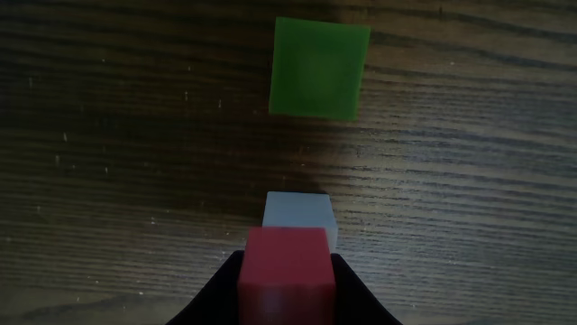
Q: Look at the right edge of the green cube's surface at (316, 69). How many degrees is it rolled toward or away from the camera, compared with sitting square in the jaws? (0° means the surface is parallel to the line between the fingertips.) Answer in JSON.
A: {"direction": "none", "degrees": 0}
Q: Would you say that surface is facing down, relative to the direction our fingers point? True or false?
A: false
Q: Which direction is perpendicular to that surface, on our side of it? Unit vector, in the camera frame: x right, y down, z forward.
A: x=-0.04, y=0.27, z=-0.96
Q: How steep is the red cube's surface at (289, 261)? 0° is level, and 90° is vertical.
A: 84 degrees
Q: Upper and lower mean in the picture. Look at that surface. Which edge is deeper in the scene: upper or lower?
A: upper
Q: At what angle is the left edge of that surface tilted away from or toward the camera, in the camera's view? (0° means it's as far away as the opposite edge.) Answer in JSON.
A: {"direction": "none", "degrees": 0}
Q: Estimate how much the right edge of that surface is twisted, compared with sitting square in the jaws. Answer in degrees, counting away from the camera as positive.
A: 0
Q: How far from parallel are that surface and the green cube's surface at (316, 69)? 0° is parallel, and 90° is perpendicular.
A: 82 degrees
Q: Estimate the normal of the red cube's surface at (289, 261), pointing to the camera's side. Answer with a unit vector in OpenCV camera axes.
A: x=0.00, y=-0.91, z=-0.41
